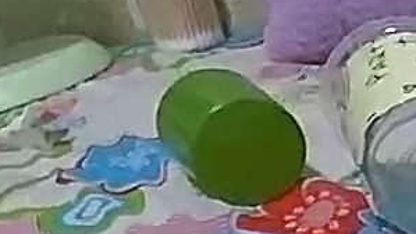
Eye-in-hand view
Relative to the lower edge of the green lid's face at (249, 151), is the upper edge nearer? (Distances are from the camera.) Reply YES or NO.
YES
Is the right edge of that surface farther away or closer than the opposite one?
Farther away.
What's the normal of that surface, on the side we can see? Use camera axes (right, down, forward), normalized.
x=0.28, y=0.29, z=-0.92
